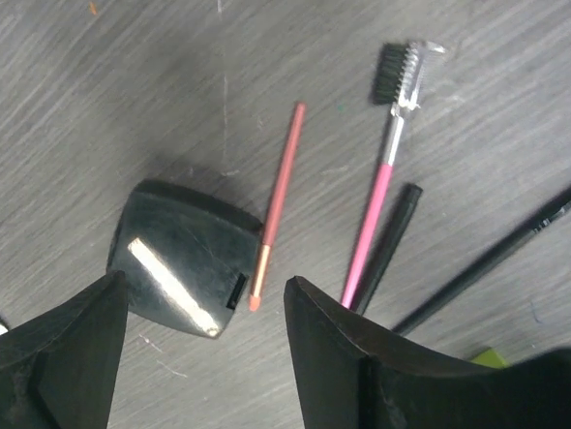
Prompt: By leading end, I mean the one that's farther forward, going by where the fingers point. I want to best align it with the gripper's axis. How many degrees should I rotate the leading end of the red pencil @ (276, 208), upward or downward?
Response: turn it 62° down

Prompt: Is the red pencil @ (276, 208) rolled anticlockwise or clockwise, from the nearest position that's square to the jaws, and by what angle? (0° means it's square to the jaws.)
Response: 11° clockwise

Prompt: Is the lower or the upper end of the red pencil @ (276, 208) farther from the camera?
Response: lower

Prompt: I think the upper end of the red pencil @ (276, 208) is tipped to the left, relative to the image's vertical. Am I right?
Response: no

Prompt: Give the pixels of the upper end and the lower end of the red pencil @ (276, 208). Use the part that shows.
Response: (301, 102) and (251, 310)

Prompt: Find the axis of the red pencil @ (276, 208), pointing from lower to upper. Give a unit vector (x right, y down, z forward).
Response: x=0.23, y=-0.93, z=-0.29

